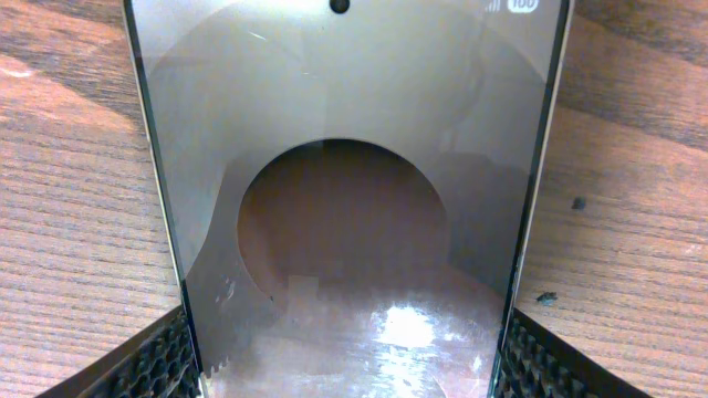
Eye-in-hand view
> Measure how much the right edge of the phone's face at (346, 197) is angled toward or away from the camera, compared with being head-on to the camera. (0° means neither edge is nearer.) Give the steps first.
Normal (right, down, forward): x=-0.02, y=0.38, z=-0.93
Result: 3° toward
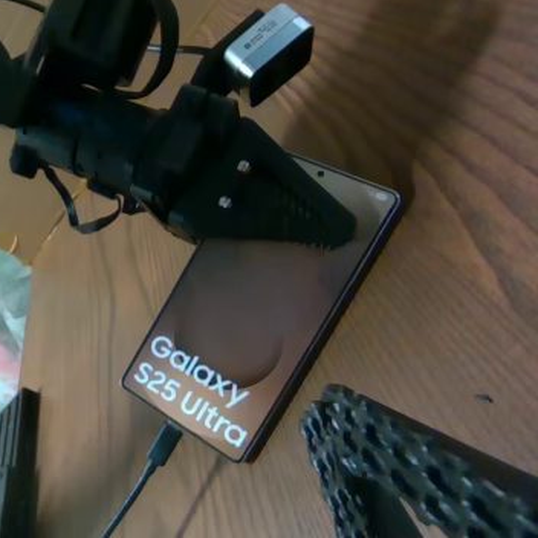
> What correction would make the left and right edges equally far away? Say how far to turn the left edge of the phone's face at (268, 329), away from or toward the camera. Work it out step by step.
Normal (right, down, forward): x=0.04, y=-0.06, z=-1.00
Result: turn it 2° away from the camera
